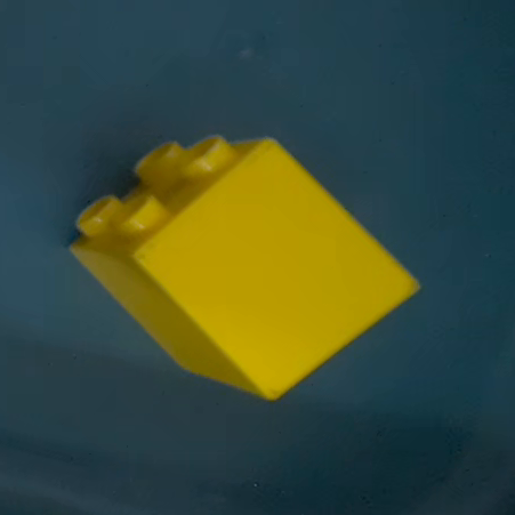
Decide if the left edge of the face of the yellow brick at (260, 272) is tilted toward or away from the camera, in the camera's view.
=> Toward.
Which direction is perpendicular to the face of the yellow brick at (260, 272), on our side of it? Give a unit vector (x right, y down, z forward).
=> x=0.51, y=0.06, z=-0.86
